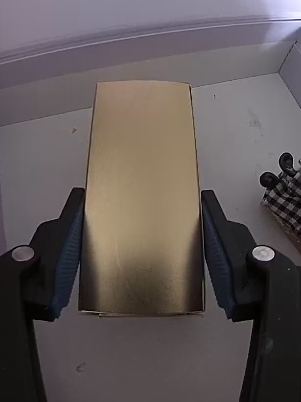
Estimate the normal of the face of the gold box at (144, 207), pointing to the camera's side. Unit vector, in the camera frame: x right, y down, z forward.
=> (0.07, -0.26, -0.96)
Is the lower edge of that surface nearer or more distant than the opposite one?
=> nearer
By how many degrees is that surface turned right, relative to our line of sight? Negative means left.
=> 3
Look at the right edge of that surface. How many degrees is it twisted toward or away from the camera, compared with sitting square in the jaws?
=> 1° away from the camera
